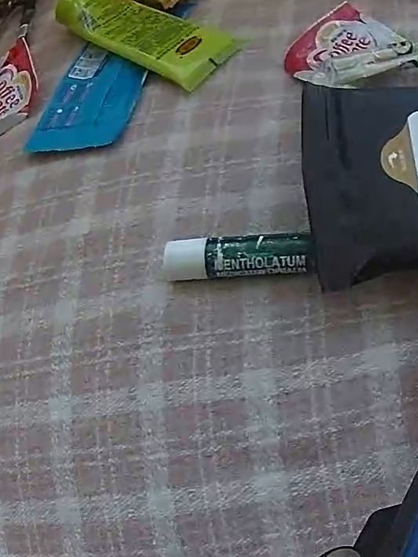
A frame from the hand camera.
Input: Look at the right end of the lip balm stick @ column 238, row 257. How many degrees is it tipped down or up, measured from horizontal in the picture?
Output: 4 degrees up
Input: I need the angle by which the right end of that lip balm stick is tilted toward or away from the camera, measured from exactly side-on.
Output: 11 degrees toward
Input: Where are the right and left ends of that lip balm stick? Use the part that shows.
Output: column 315, row 252 and column 163, row 263
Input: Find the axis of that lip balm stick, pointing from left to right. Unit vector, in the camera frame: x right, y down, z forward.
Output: [0.97, -0.06, -0.24]
